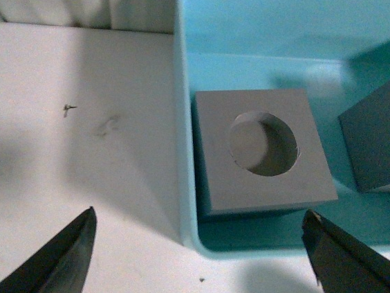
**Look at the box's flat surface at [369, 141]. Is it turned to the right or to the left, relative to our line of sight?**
To the left.

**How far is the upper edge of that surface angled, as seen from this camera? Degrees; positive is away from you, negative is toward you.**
3

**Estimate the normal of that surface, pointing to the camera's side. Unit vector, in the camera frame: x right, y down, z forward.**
(-0.98, -0.02, -0.18)

